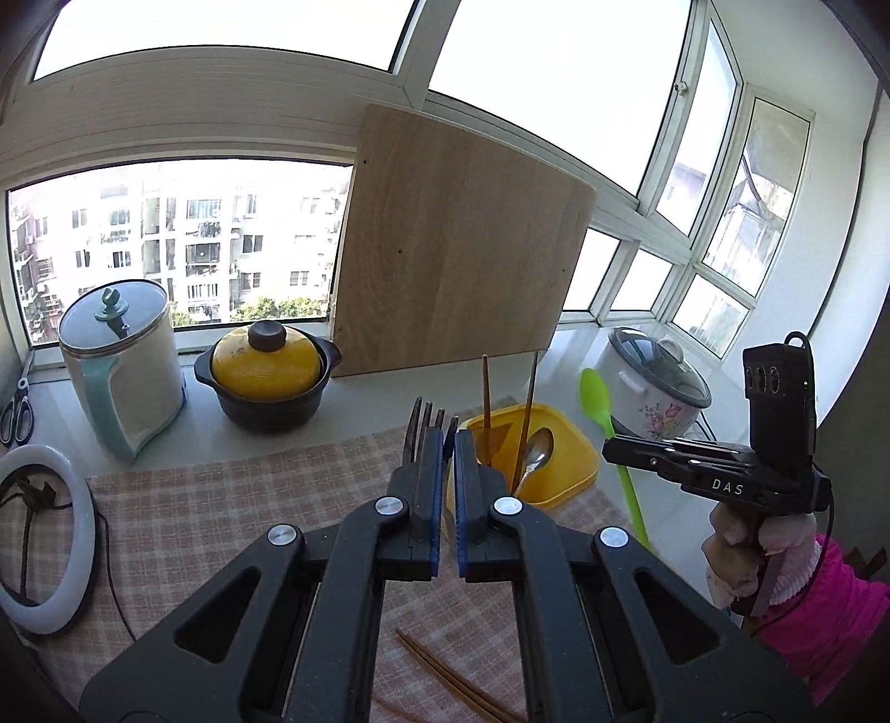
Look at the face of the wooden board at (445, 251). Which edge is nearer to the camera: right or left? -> left
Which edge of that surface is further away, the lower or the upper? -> lower
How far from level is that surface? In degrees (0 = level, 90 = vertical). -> 83°
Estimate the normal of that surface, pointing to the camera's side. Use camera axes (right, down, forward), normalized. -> [0.55, 0.49, -0.67]
